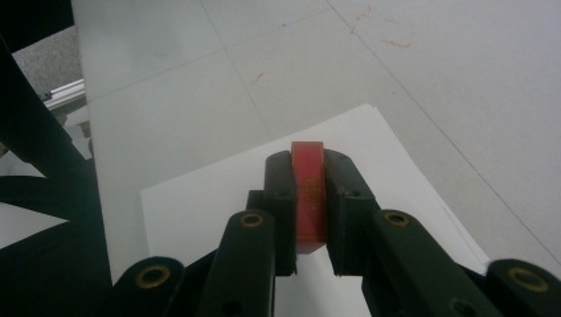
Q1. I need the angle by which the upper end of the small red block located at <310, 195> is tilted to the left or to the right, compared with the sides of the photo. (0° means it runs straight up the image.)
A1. 4 deg left

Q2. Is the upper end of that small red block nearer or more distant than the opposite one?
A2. more distant

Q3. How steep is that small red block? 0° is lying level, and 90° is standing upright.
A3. 2 deg

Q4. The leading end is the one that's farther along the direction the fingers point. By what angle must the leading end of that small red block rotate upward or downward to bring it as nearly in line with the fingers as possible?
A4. turn it 42 deg down

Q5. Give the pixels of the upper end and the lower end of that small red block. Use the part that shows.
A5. <306, 141> and <314, 252>

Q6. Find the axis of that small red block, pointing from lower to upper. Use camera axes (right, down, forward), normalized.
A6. x=-0.02, y=-0.87, z=0.49

